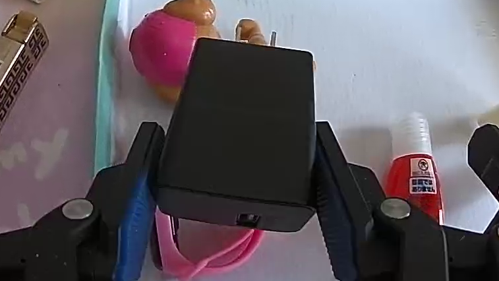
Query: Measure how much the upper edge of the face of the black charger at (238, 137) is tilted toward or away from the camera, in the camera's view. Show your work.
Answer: Normal (right, down, forward): (0.11, -0.44, -0.89)
Result: Away by 27°
